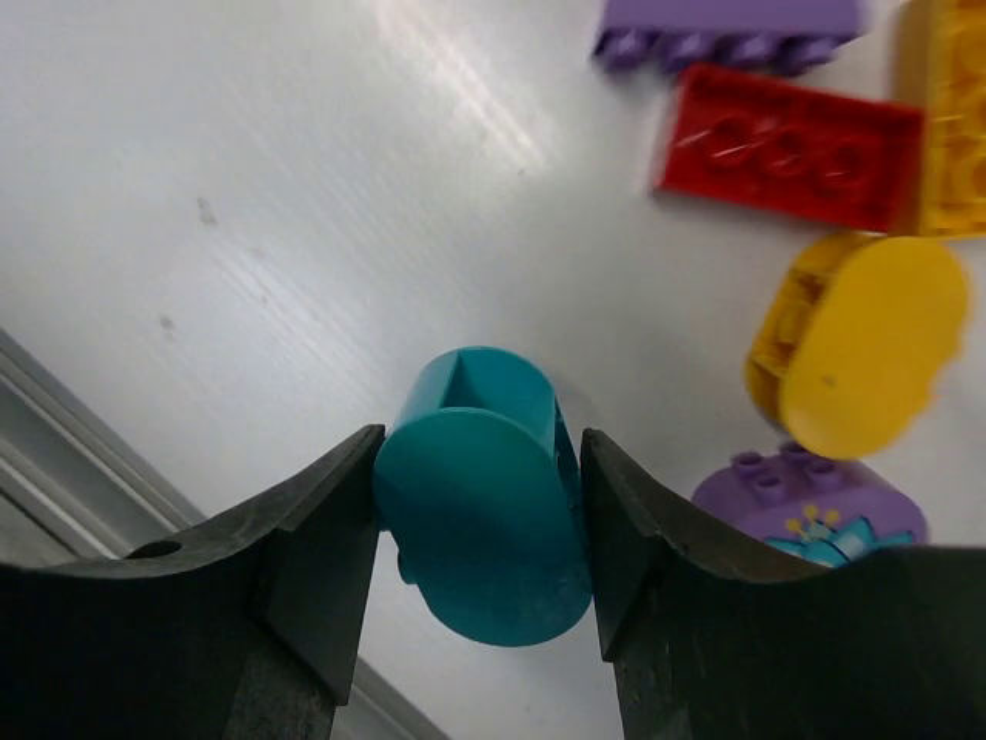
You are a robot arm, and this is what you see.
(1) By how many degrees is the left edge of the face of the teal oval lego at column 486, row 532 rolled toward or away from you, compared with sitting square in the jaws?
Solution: Away by 7°.
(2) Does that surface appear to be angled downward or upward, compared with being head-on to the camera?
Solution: Down.
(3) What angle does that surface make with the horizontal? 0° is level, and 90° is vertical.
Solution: 9°.
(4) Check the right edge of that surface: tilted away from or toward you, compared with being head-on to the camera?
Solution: Toward.
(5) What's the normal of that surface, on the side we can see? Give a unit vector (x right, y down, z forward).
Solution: (-0.14, 0.39, -0.91)
